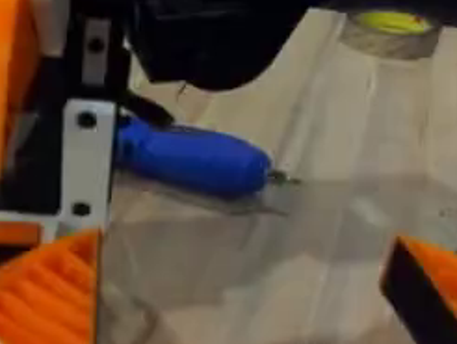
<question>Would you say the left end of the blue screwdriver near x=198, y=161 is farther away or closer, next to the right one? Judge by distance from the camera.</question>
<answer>Farther away.</answer>
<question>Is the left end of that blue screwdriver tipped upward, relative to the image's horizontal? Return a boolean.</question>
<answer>True</answer>
